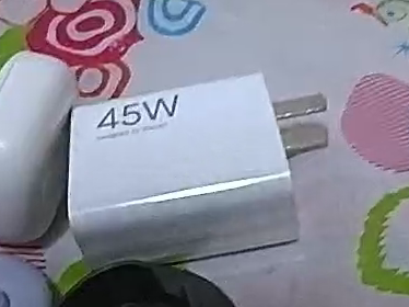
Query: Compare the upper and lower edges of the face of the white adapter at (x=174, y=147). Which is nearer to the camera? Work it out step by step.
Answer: Normal (right, down, forward): (-0.14, -0.66, -0.74)
Result: the lower edge
